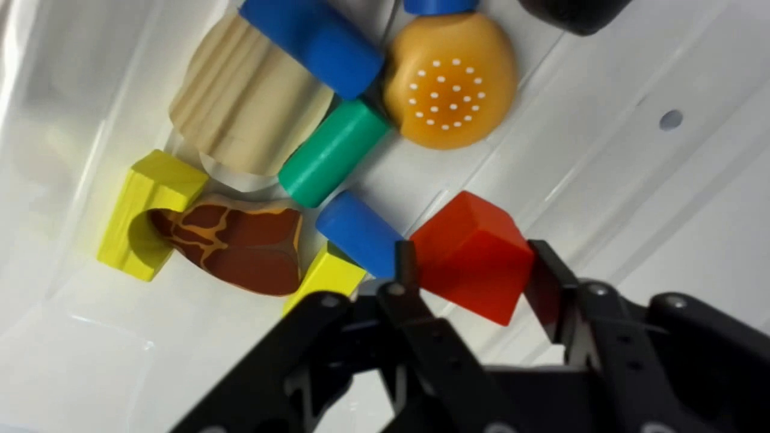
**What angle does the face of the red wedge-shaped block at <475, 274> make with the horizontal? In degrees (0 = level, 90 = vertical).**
11°.

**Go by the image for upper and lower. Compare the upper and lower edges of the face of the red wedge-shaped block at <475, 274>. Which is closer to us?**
Upper.

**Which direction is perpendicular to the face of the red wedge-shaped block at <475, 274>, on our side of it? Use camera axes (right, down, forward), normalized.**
x=0.00, y=0.38, z=-0.93

